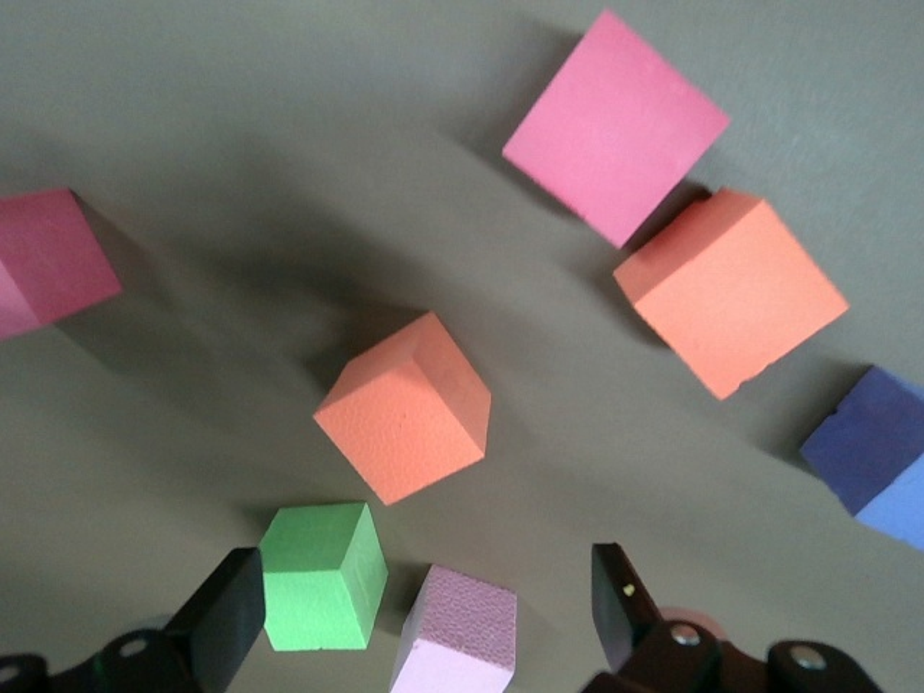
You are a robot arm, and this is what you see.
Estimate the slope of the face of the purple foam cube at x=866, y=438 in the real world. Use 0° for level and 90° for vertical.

88 degrees

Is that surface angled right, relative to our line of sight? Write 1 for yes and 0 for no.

0

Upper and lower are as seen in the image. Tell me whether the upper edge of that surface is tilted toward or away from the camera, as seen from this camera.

Away

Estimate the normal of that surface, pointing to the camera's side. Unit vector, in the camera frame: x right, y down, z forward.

x=-0.88, y=-0.45, z=-0.13

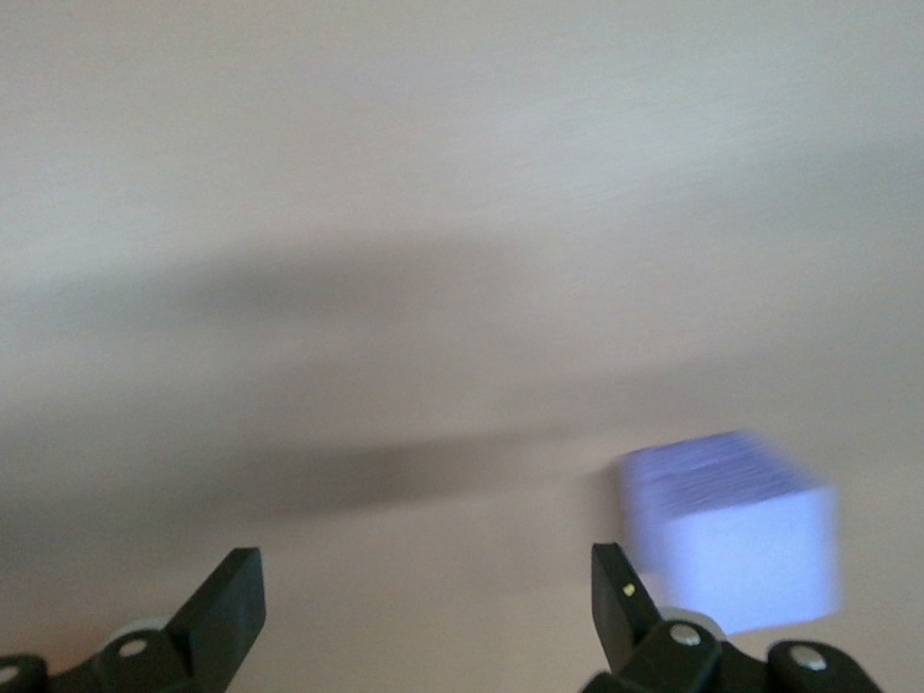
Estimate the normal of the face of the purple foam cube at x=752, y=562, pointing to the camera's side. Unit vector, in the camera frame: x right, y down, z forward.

x=-0.05, y=0.19, z=-0.98

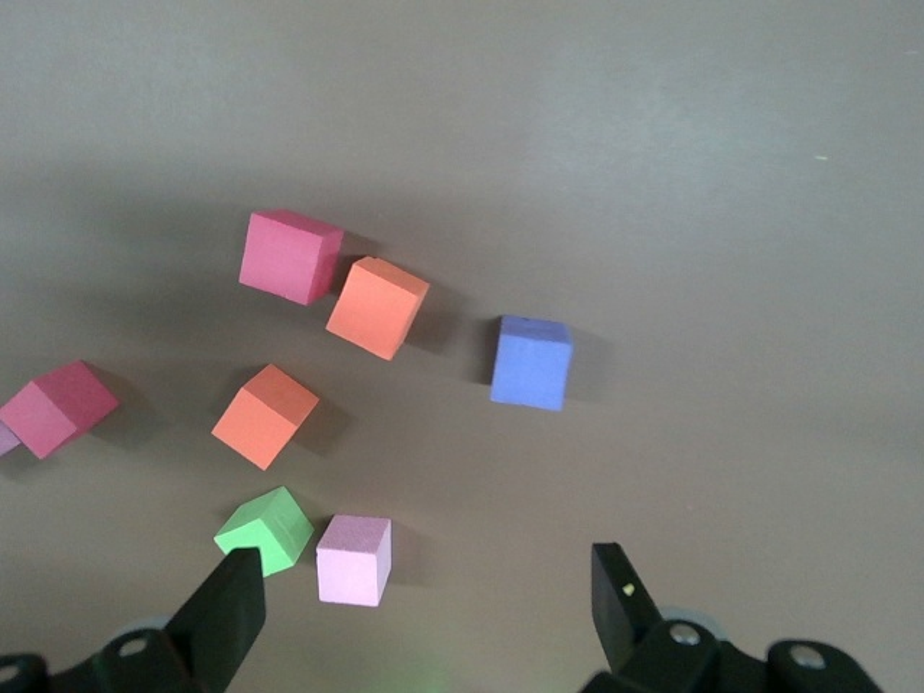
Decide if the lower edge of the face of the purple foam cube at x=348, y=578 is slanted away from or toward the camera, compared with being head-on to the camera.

Away

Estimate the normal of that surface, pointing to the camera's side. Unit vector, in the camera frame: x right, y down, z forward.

x=-0.13, y=0.27, z=-0.96

